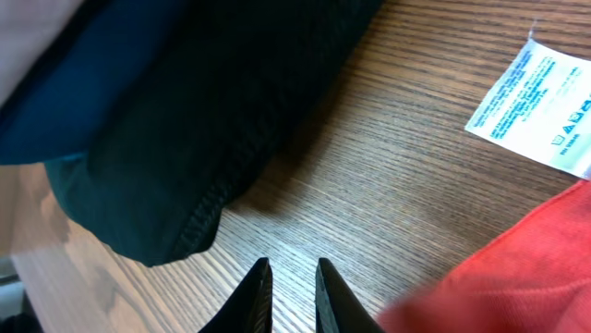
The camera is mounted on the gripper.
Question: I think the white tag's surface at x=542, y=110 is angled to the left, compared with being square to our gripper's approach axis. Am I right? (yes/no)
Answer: yes

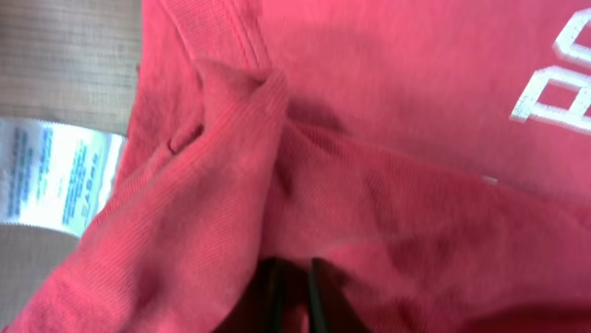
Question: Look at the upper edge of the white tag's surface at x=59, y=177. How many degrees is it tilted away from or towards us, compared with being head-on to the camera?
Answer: 5 degrees towards us

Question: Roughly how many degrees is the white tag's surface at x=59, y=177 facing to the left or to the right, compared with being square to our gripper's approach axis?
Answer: 3 degrees to the right

